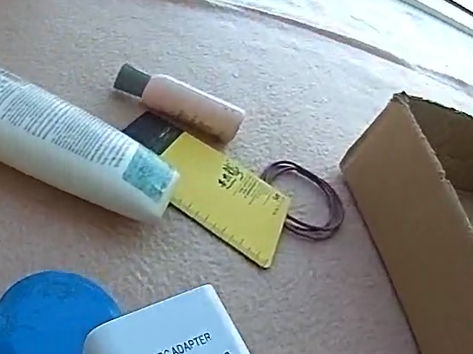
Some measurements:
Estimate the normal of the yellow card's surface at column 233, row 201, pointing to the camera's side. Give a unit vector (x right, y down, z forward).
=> x=0.39, y=-0.62, z=-0.68
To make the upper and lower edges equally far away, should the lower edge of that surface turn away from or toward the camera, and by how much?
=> Turn it 40 degrees away from the camera.
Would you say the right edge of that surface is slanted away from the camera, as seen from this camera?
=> Yep.
